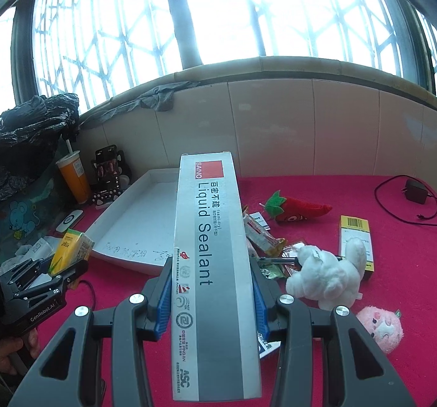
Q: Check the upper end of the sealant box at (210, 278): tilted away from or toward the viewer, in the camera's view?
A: Away
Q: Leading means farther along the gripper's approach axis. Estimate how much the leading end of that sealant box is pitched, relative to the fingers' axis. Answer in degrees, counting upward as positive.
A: 36
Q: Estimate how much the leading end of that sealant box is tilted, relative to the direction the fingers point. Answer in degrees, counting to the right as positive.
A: -2
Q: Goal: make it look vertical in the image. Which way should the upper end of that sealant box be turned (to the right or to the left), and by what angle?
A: Turn it right by 2 degrees
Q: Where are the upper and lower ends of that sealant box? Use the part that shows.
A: (207, 152) and (215, 401)
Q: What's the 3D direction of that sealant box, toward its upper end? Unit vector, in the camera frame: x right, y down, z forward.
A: [-0.05, -0.75, 0.66]
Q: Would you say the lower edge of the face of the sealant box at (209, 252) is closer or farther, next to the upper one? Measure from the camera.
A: Closer
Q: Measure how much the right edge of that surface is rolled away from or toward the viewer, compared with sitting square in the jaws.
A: Toward by 2 degrees
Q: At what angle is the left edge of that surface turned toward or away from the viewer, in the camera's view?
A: Away by 3 degrees
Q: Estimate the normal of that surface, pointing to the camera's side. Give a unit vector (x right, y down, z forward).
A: [-0.01, -0.65, -0.76]
